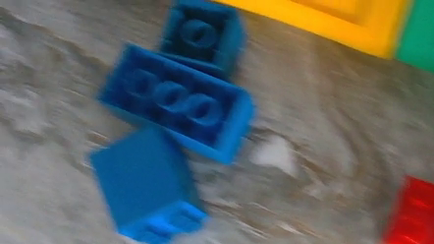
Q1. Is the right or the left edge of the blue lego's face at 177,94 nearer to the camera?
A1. the right edge

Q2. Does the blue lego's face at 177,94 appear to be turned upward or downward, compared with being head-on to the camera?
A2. upward

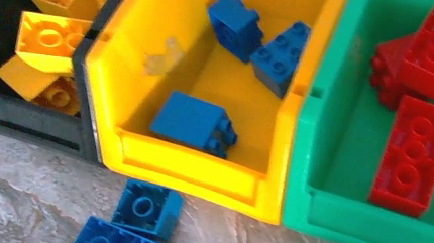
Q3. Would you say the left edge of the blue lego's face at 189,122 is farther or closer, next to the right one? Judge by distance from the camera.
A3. farther

